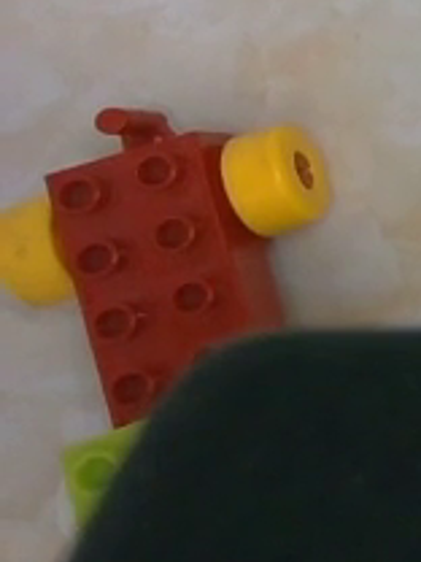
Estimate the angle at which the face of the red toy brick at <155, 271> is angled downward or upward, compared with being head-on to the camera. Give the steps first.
Normal (right, down, forward): x=-0.38, y=0.00, z=-0.93
Result: 0°.

